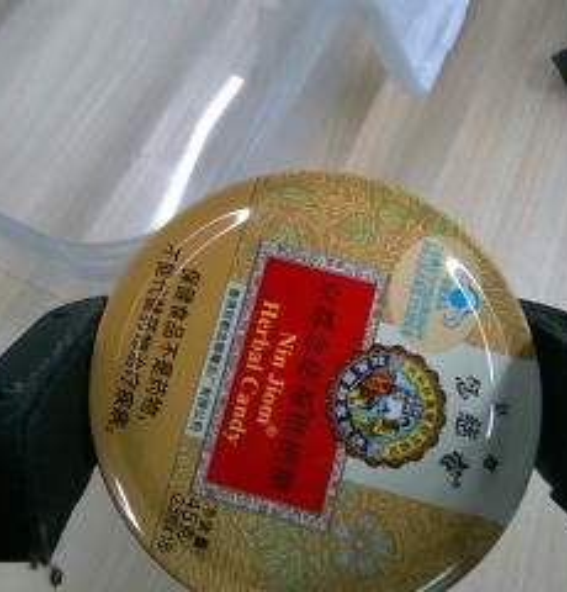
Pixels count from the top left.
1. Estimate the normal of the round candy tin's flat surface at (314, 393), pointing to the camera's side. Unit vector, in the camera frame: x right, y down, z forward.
x=0.03, y=-0.11, z=-0.99
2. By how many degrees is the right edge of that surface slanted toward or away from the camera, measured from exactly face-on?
5 deg away from the camera.
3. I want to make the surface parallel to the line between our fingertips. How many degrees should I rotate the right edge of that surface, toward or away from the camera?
Turn it 1 deg away from the camera.
